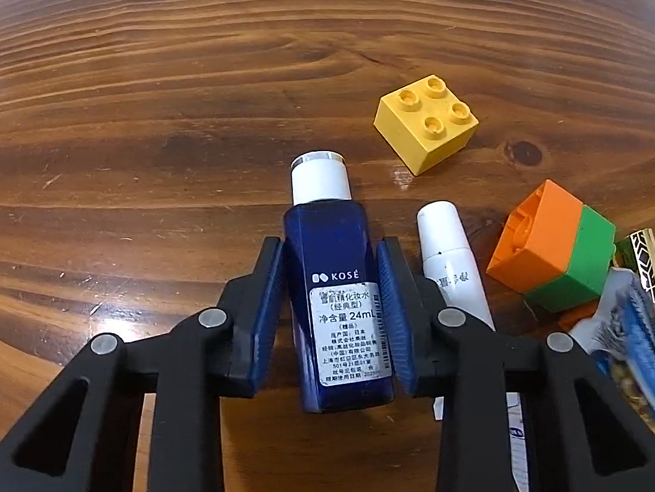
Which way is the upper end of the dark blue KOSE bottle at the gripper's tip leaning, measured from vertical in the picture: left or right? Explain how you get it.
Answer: Ends: upper [314, 151]; lower [350, 409]
Result: left
